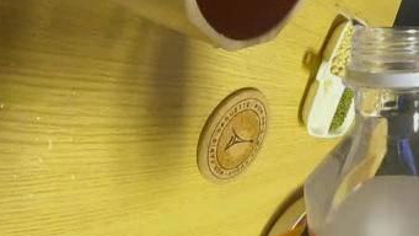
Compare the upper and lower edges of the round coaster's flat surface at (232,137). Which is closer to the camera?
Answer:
Upper.
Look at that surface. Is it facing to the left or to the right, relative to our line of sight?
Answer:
Right.
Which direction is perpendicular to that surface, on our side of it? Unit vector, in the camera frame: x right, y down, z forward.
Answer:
x=0.69, y=0.28, z=-0.67
